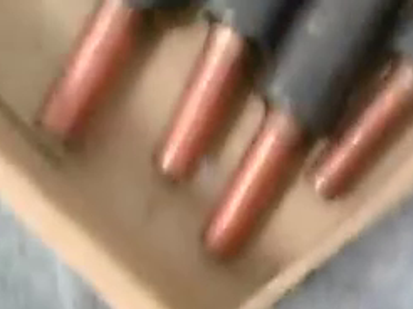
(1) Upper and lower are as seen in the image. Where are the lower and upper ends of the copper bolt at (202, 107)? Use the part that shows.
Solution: (169, 178) and (238, 33)
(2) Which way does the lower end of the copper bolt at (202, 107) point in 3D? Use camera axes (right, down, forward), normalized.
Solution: x=-0.46, y=0.88, z=0.06
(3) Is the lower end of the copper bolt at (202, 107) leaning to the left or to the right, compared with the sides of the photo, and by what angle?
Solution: Left by 25 degrees.
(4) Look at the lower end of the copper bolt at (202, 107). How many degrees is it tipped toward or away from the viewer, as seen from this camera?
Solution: Away by 1 degree.
